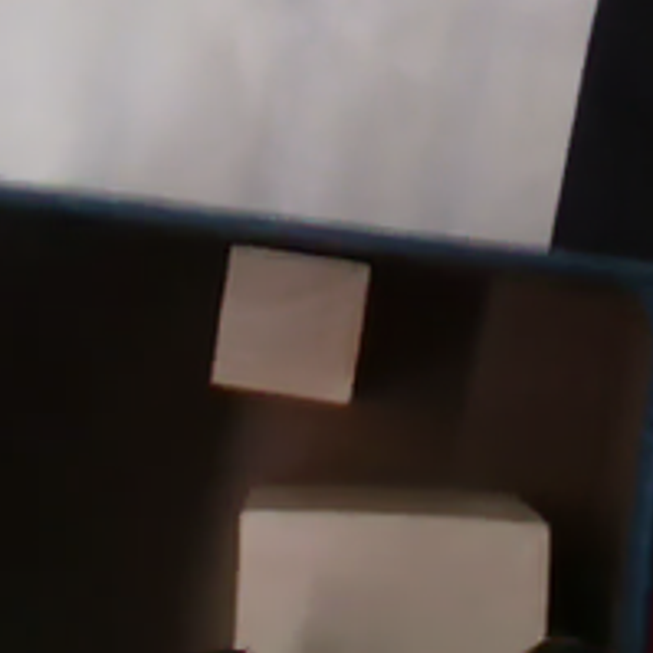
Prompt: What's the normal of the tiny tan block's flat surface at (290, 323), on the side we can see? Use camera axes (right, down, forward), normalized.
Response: x=-0.06, y=0.02, z=-1.00

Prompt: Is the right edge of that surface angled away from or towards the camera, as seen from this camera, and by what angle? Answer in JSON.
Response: {"direction": "towards", "degrees": 5}

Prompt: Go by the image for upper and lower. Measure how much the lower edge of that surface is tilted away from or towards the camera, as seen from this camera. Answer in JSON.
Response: {"direction": "away", "degrees": 1}

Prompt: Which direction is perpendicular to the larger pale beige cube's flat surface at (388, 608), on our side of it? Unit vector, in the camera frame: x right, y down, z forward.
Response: x=-0.02, y=-0.06, z=-1.00

